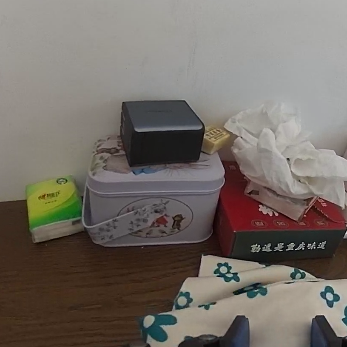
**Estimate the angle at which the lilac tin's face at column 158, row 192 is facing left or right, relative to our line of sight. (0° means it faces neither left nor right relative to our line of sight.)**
right by 6 degrees

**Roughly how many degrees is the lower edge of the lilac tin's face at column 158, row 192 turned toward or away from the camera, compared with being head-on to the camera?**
away by 32 degrees

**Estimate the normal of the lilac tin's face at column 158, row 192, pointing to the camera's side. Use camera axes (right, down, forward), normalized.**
(0.12, 0.48, -0.87)

